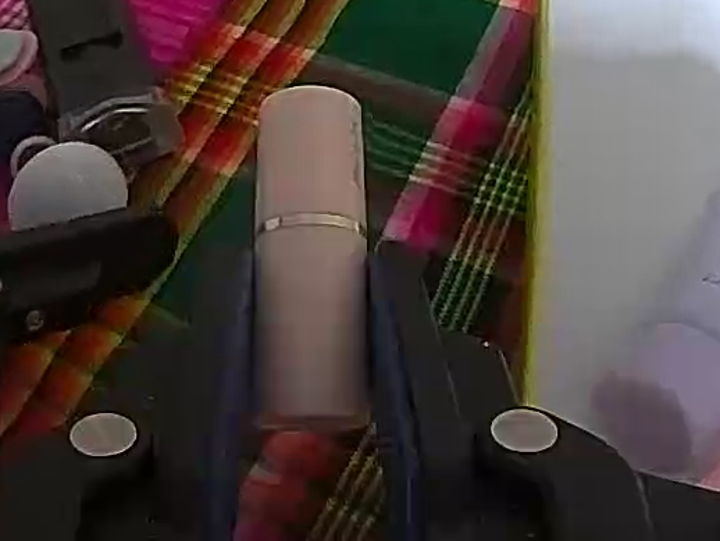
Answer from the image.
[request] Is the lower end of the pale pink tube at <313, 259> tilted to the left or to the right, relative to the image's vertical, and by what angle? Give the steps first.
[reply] Ends: lower <315, 433>; upper <310, 85>
Result: Right by 1°
